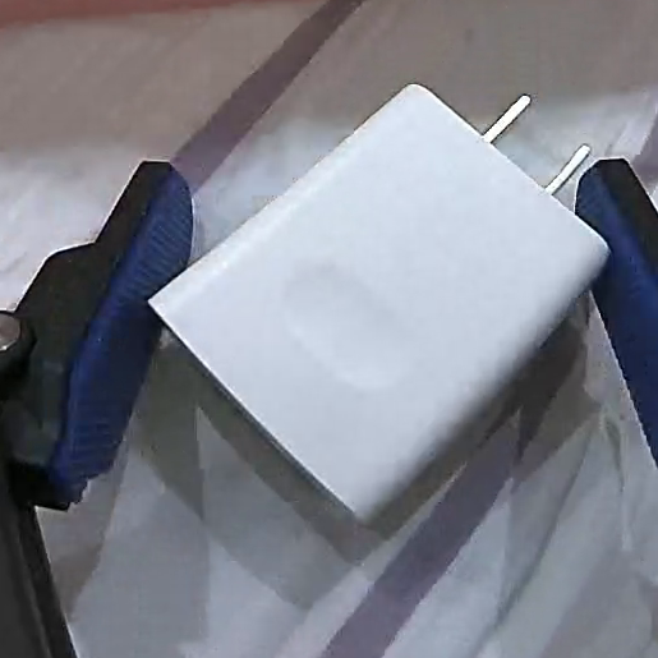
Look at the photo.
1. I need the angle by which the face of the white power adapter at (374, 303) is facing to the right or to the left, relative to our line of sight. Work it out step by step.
Normal (right, down, forward): (0.05, -0.17, -0.98)
Result: To the right by 6 degrees.
